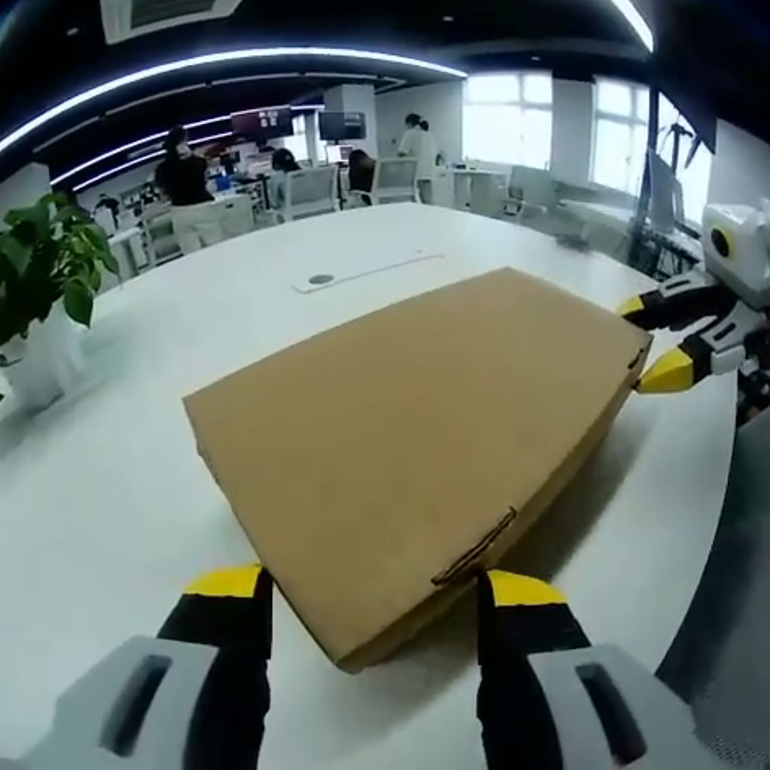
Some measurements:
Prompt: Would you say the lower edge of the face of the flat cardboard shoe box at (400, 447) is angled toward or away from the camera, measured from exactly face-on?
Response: Toward

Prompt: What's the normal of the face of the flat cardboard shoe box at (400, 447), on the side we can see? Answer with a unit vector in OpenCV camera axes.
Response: (-0.03, -0.79, -0.61)

